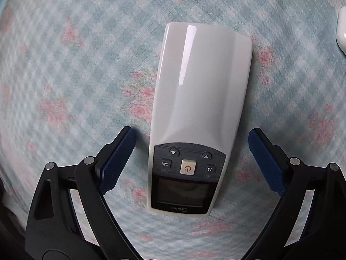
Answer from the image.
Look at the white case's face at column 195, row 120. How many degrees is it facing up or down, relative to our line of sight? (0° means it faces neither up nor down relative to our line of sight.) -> Down by 19 deg.
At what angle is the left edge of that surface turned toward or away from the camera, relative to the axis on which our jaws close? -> Toward by 2 deg.
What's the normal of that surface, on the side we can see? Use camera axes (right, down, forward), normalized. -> [-0.08, 0.38, -0.92]
